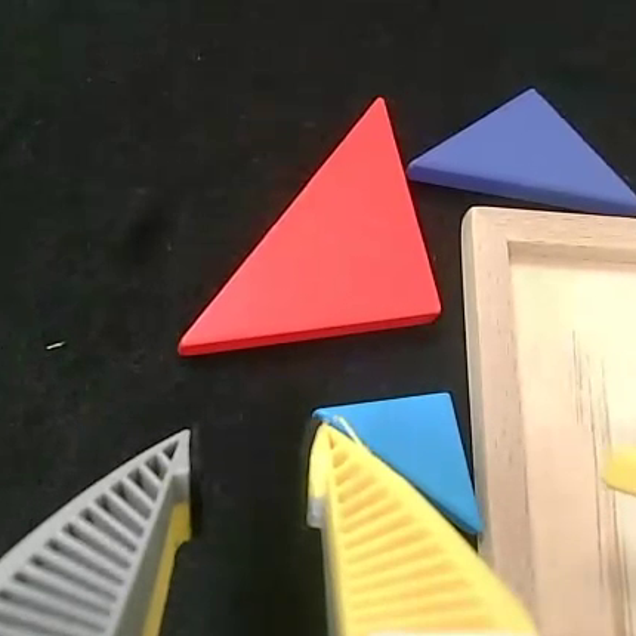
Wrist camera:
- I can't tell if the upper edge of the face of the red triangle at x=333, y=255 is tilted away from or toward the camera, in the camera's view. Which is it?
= away from the camera
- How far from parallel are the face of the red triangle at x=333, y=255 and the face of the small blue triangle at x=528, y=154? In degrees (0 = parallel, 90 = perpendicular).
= 3 deg
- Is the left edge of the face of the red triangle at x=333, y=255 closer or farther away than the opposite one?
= closer
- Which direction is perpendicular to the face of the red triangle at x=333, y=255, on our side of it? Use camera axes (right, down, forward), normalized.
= (0.16, -0.33, -0.93)
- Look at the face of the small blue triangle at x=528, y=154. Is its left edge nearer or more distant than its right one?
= nearer
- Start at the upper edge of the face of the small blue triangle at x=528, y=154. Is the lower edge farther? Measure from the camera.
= no
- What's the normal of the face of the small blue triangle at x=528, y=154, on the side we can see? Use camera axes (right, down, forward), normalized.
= (0.17, -0.37, -0.91)
